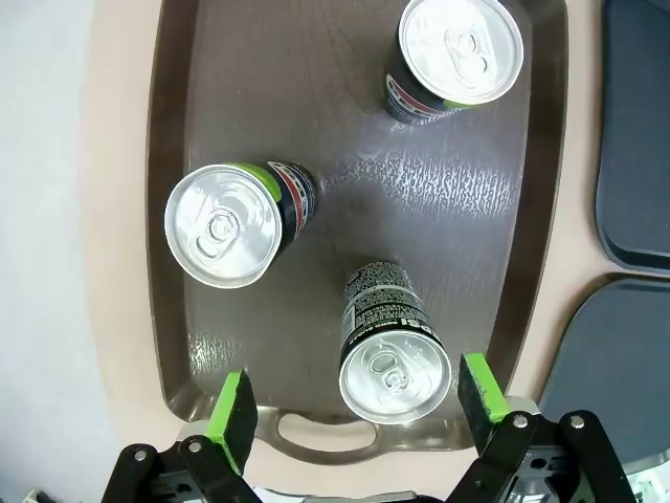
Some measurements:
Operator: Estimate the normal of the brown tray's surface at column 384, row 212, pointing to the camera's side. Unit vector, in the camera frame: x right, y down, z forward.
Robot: (-0.05, 0.26, -0.96)
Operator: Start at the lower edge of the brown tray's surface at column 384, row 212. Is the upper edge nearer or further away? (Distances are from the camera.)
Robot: nearer
